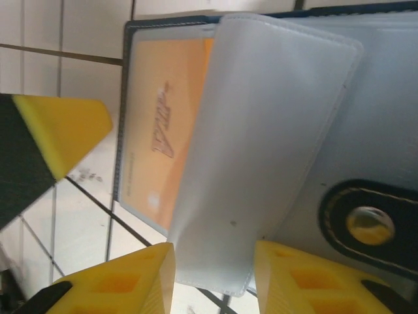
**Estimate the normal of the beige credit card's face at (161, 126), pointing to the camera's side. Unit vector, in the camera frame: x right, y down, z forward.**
[-0.65, 0.05, -0.76]

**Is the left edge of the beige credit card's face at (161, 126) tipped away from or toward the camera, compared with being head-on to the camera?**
Away.

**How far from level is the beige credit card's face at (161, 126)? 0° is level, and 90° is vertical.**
1 deg.

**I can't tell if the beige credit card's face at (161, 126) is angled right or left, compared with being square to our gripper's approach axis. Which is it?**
Left.

